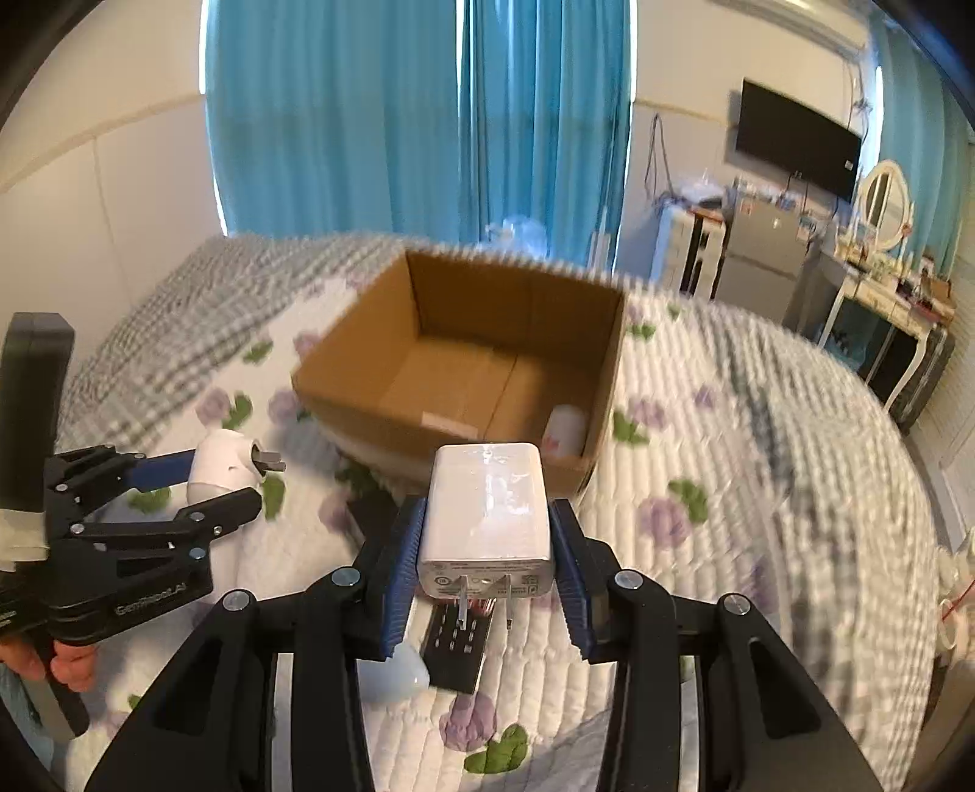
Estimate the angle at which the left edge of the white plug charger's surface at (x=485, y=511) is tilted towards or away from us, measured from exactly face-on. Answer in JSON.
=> {"direction": "away", "degrees": 4}
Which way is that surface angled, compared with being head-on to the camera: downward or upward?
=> up
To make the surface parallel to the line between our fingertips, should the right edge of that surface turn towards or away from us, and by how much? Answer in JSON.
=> {"turn": "away", "degrees": 3}
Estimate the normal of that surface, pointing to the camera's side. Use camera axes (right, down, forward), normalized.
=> [-0.04, -0.85, -0.53]
